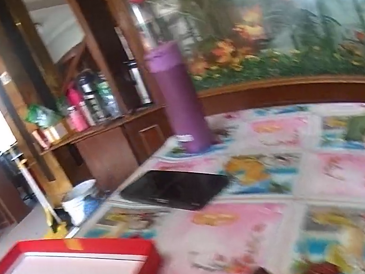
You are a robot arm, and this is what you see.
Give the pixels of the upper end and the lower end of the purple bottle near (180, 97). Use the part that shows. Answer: (161, 44) and (198, 152)
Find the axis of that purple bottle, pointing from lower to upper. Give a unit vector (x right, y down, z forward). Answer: [-0.30, -0.92, -0.25]
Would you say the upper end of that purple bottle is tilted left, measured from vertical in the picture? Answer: Yes
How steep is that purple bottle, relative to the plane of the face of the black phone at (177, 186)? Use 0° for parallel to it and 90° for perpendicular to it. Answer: 87°
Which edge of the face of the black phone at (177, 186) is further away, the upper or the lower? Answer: Upper
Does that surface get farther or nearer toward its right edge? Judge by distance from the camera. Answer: Nearer
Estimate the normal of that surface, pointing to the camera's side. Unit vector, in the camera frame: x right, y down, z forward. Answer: [-0.31, -0.90, -0.30]
